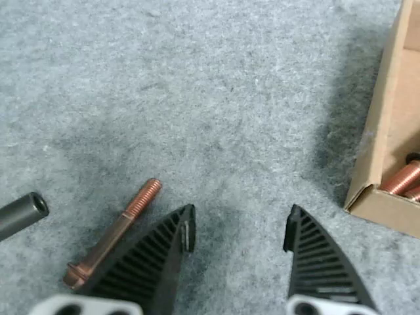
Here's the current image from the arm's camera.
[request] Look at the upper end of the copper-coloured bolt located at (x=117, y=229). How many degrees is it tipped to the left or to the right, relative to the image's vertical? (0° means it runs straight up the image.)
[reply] 39° to the right
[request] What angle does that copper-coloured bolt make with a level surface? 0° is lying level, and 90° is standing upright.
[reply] 2°
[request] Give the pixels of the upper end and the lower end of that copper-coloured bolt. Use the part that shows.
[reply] (x=157, y=179) and (x=70, y=287)
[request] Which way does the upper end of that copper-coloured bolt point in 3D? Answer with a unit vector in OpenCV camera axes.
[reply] x=0.55, y=-0.74, z=0.40
